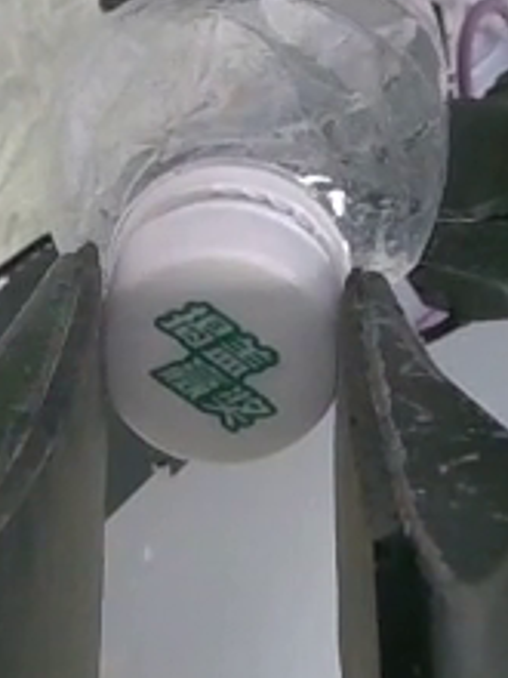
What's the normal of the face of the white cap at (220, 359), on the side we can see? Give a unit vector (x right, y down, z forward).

(0.00, 0.43, -0.90)

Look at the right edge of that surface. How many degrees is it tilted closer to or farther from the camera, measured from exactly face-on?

closer to the camera by 2°

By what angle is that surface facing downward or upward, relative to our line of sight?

downward by 26°

